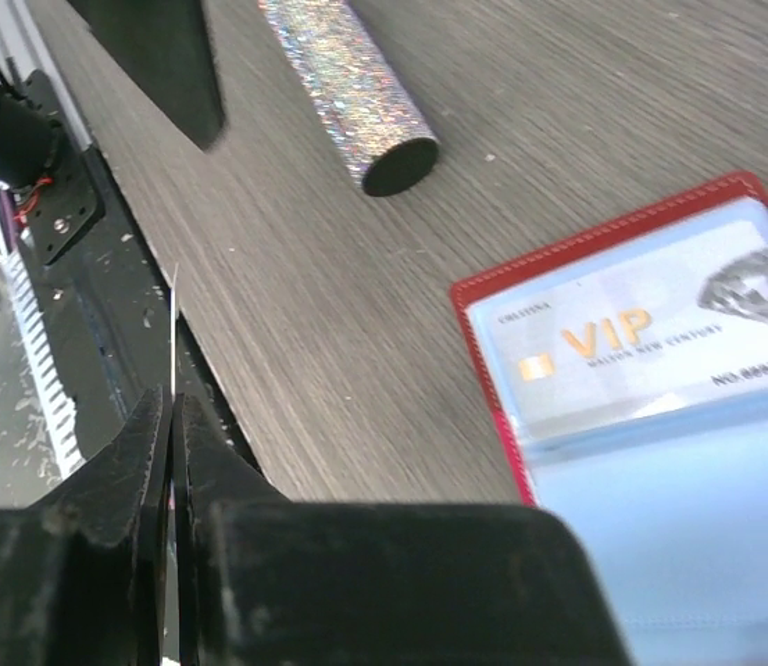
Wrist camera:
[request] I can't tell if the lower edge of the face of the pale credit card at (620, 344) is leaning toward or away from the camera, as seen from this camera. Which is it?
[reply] Toward
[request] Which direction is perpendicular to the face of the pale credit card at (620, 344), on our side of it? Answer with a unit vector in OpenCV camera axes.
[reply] x=-0.39, y=-0.24, z=-0.89
